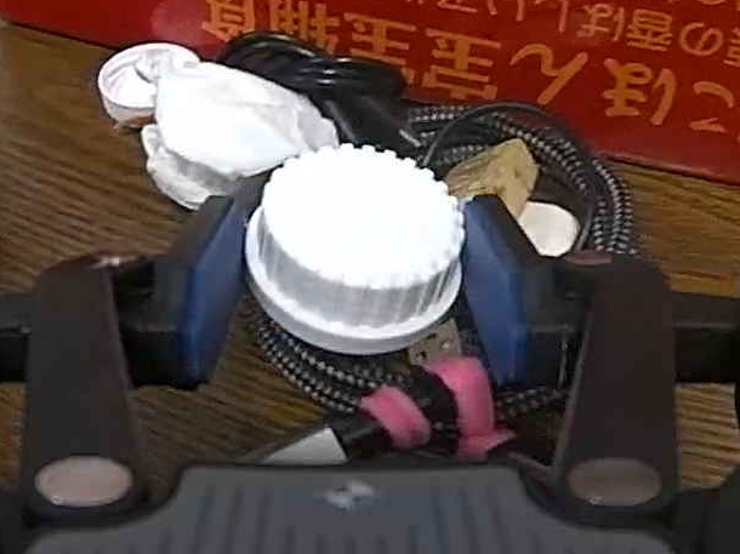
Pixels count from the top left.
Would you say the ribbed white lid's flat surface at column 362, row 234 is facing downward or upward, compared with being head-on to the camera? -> Upward.
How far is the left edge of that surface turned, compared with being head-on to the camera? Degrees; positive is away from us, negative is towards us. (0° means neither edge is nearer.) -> -6
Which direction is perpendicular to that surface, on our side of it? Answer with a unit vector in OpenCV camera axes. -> [0.08, -0.63, -0.77]
